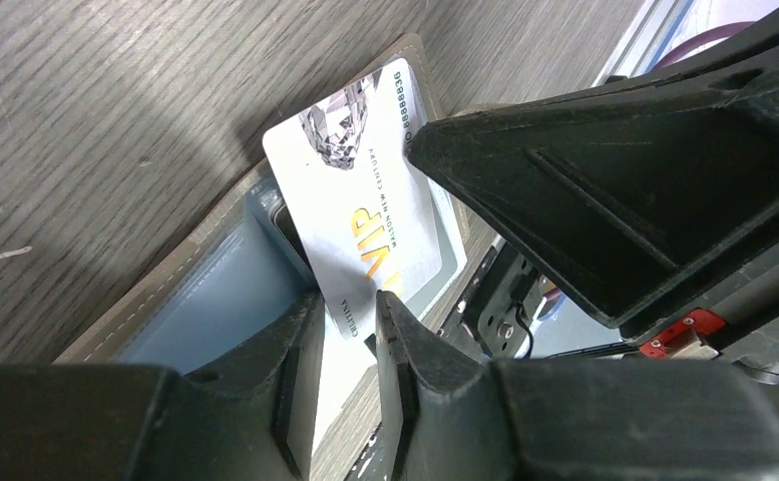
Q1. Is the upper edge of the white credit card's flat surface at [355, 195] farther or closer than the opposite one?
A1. closer

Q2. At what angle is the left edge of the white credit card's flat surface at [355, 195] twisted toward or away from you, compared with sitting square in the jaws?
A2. 40 deg toward

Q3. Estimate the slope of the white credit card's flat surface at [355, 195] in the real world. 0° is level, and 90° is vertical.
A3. 3 deg

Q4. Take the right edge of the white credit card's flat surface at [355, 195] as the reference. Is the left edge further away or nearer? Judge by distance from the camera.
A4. nearer

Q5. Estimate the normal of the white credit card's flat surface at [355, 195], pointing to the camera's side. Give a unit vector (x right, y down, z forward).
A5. (0.70, 0.30, -0.65)

